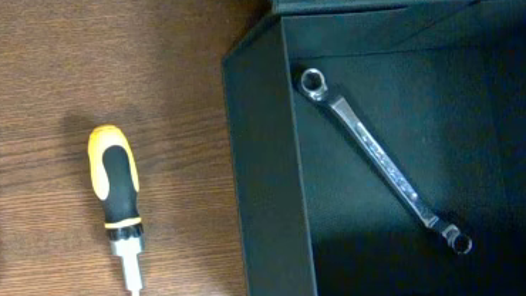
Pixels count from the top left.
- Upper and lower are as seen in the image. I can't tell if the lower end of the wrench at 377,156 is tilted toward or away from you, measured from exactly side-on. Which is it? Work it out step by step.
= Ends: lower 460,256; upper 306,69
Axis, upper to lower (right, down, forward): (0.60, 0.78, 0.18)
Result: away
